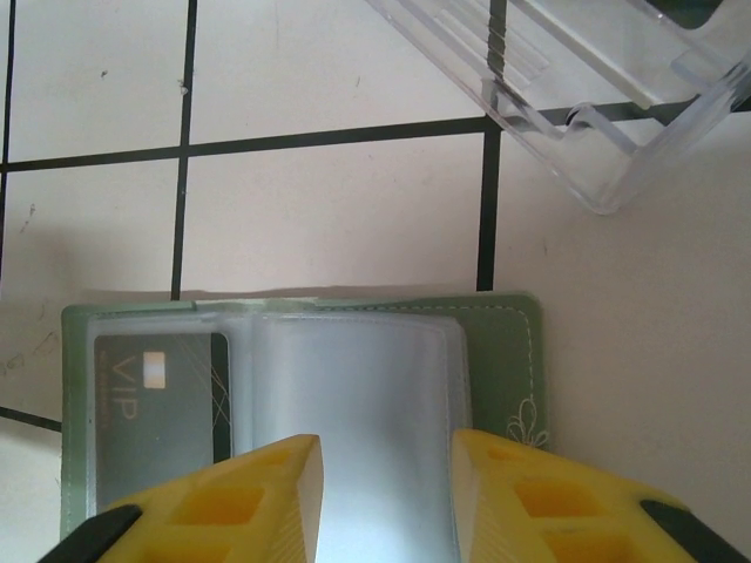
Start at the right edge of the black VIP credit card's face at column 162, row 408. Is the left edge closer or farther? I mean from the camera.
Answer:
Farther.
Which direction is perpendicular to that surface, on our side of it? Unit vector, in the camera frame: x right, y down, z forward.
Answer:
(-0.35, 0.01, -0.94)
